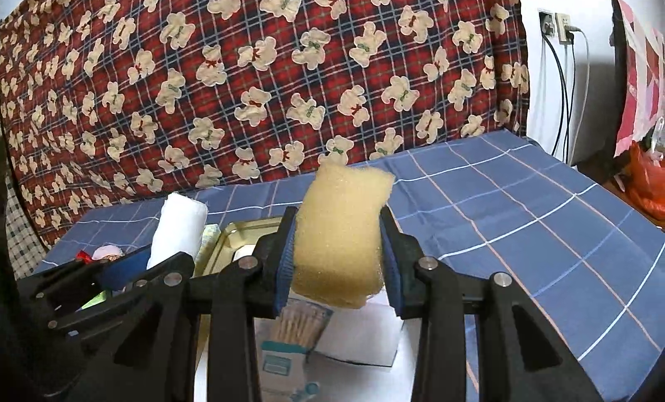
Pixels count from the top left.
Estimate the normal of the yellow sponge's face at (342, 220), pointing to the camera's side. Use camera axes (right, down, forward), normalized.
x=-0.01, y=-0.54, z=-0.84
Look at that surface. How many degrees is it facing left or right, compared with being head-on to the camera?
2 degrees right
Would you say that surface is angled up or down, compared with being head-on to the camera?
up
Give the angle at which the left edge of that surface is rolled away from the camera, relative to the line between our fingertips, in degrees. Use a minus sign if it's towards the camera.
0
